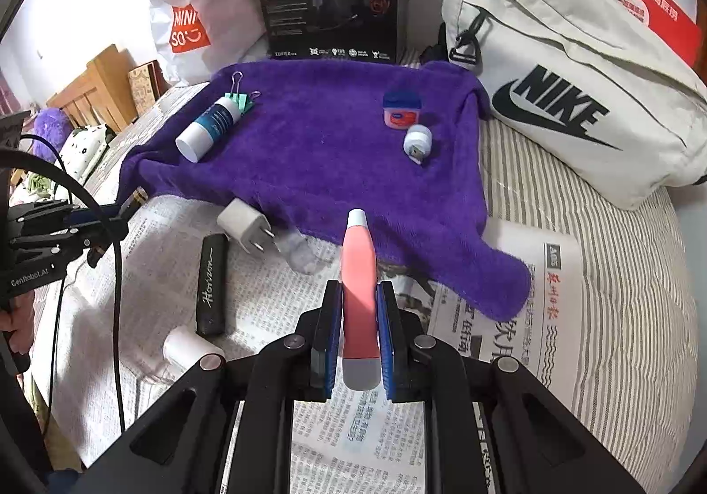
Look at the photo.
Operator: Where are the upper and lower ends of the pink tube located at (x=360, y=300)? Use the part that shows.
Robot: (x=356, y=209) and (x=363, y=390)
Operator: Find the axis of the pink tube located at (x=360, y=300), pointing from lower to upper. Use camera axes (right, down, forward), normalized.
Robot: (-0.03, -0.88, 0.48)
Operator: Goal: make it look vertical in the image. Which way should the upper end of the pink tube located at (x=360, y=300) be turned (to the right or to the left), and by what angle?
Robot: Turn it right by 2°
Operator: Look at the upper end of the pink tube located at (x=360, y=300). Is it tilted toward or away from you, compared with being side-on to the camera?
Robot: Away
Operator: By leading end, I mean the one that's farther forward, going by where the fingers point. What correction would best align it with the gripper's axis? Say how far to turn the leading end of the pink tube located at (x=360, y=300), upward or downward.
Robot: Turn it down by 41°
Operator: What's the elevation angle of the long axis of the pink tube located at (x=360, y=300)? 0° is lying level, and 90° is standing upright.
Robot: 1°
